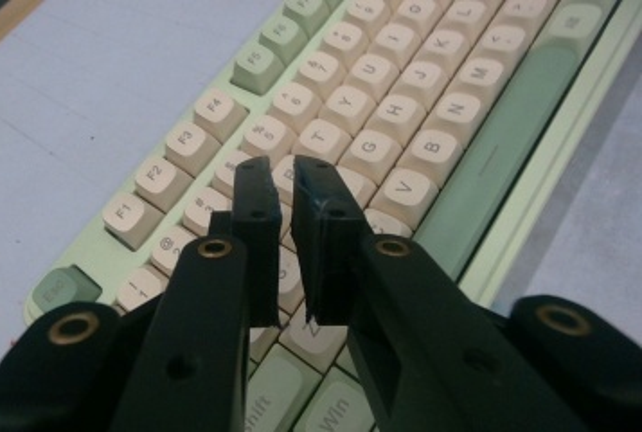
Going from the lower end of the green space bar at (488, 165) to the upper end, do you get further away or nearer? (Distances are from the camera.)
further away
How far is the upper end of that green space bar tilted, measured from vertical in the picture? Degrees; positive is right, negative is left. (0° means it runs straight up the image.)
31
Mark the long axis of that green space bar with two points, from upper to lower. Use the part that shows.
(561, 45) and (429, 264)
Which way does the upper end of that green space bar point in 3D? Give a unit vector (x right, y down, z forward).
[0.55, -0.78, 0.31]
